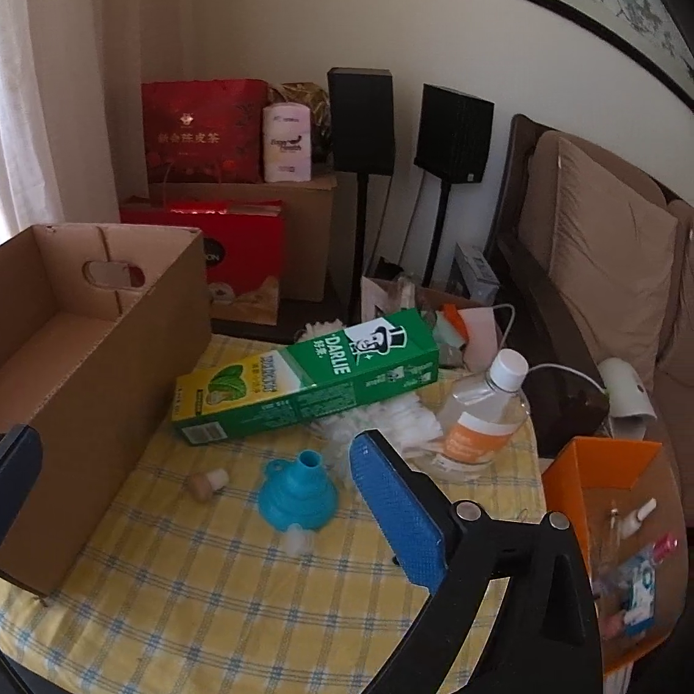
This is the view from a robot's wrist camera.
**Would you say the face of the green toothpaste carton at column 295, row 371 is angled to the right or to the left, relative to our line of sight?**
left

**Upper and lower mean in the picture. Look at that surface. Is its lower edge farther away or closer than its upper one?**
closer

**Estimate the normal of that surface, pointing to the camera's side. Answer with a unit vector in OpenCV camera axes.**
[-0.15, -0.69, -0.71]

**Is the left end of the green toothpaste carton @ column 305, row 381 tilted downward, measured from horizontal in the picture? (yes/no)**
yes

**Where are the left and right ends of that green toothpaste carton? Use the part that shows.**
column 170, row 413 and column 436, row 342

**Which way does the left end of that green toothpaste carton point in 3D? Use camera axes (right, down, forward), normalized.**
[-0.96, 0.27, -0.08]

